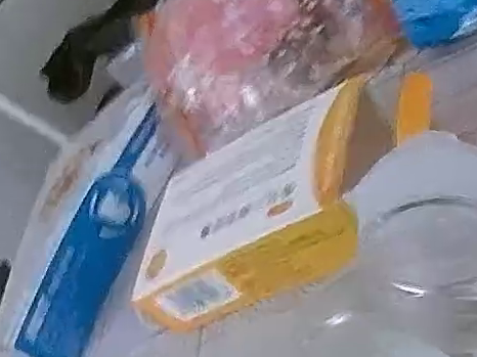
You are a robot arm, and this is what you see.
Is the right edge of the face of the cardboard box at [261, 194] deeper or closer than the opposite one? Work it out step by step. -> Normal (right, down, forward): [-0.69, -0.56, -0.46]
Result: Closer
